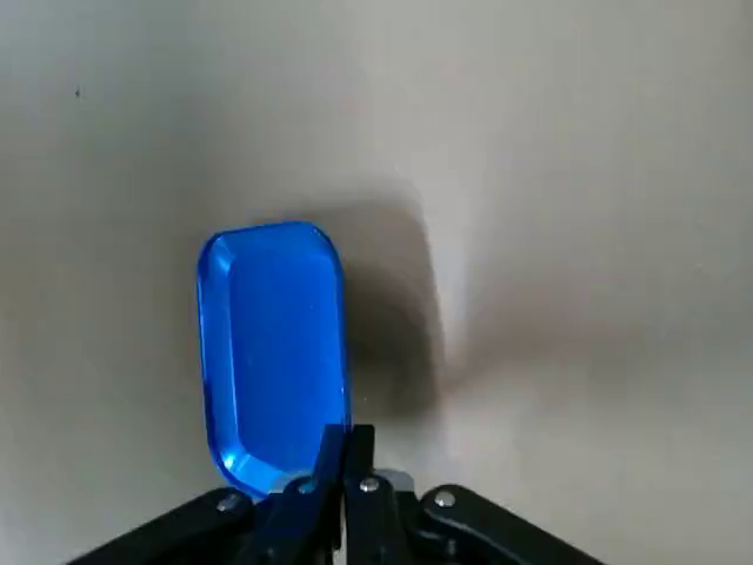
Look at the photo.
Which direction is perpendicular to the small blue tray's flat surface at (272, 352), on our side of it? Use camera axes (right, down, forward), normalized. x=-0.27, y=0.06, z=-0.96
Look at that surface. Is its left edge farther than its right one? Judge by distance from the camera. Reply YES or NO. YES
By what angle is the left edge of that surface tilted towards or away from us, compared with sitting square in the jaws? Away by 15°.
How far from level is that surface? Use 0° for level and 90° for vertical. 12°.
